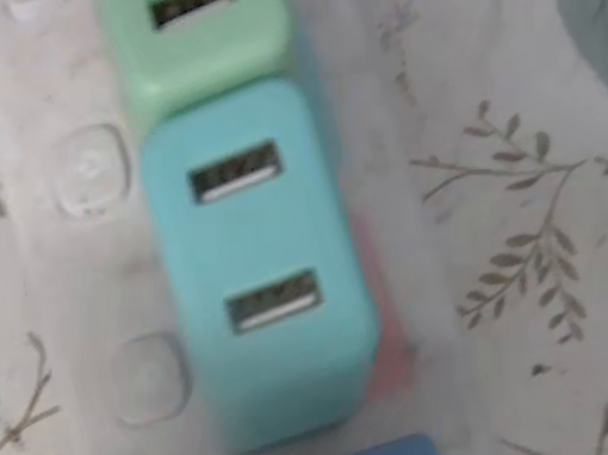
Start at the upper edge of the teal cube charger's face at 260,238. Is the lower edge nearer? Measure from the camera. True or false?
true
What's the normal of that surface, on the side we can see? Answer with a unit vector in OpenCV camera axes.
[0.01, -0.38, -0.92]
